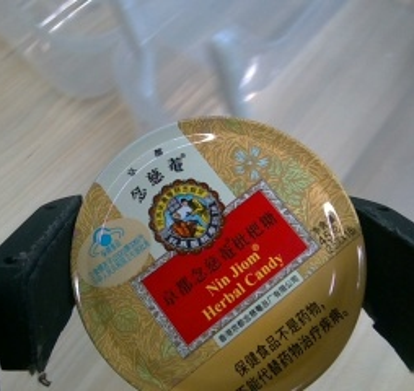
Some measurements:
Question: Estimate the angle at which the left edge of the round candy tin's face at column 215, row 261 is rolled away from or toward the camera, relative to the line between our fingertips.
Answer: away by 2 deg

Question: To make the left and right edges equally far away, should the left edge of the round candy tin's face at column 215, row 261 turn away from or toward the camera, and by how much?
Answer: turn it away from the camera by 4 deg

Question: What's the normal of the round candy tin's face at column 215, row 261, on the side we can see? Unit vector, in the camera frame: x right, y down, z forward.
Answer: (0.05, -0.17, -0.98)

